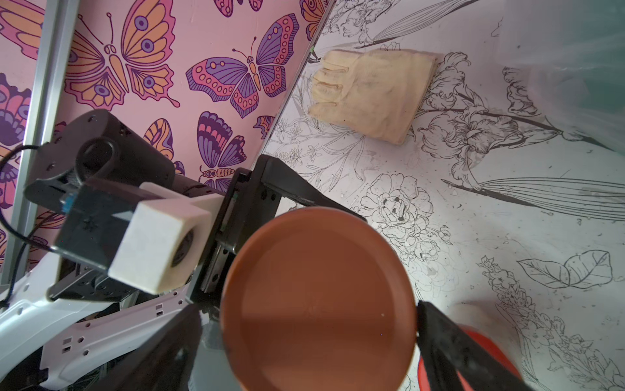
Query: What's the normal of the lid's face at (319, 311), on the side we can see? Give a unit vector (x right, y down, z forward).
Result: x=-0.05, y=-0.09, z=-1.00
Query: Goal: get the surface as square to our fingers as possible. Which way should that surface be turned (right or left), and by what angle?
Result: Turn it right by 5 degrees
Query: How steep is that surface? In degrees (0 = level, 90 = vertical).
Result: 36 degrees
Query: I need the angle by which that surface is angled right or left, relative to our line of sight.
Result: Left by 1 degree
